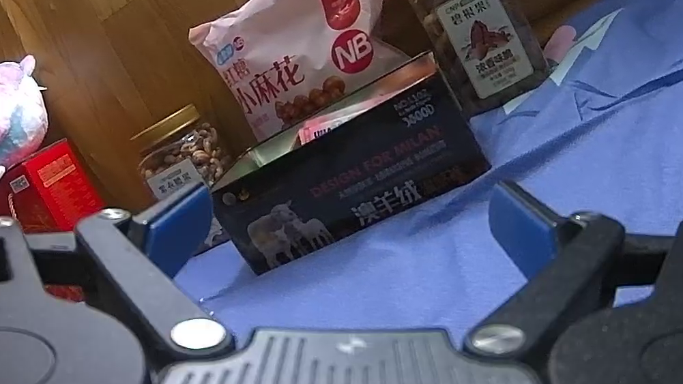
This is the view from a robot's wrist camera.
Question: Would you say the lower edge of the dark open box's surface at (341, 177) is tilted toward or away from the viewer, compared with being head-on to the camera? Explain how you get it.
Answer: Normal (right, down, forward): x=-0.13, y=0.39, z=-0.91
Result: Away from the viewer

